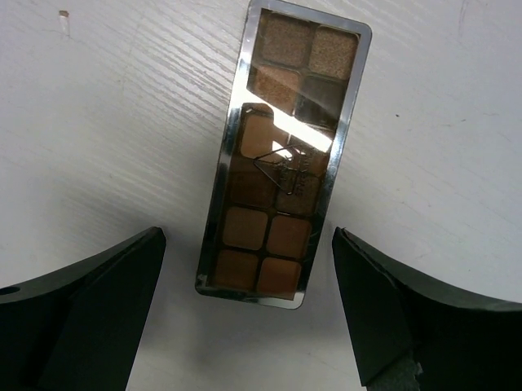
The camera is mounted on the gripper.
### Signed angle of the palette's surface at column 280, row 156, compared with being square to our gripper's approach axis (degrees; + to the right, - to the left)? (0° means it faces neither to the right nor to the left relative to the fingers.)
4

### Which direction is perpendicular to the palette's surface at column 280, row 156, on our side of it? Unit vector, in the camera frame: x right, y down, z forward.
[0.05, 0.20, -0.98]

